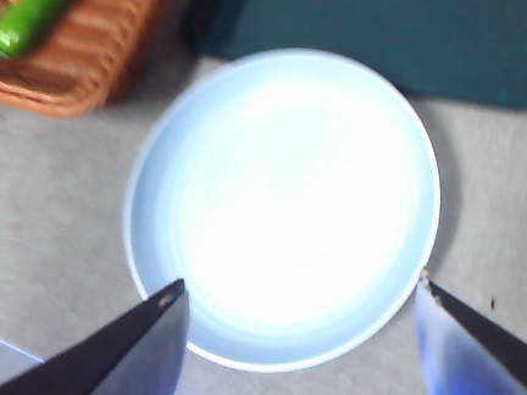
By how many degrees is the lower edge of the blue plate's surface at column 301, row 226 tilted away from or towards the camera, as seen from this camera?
13° towards.
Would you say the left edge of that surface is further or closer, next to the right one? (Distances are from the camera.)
Further.
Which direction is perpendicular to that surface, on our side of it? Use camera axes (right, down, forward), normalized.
(-0.34, -0.27, -0.90)
